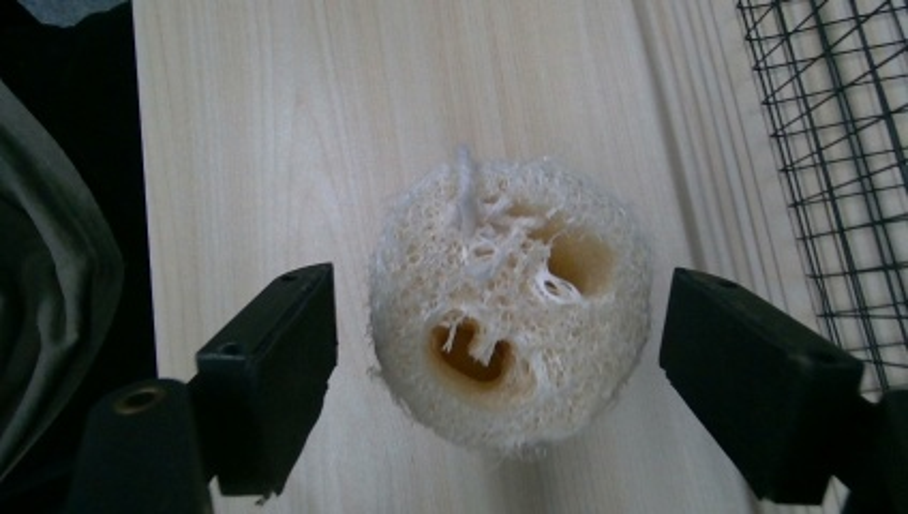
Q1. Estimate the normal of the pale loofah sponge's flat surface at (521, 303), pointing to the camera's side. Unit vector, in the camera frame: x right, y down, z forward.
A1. x=0.01, y=0.06, z=-1.00

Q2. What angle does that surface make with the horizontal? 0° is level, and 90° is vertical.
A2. 12 degrees

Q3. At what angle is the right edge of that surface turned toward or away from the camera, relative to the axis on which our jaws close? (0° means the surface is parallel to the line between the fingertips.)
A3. 0 degrees

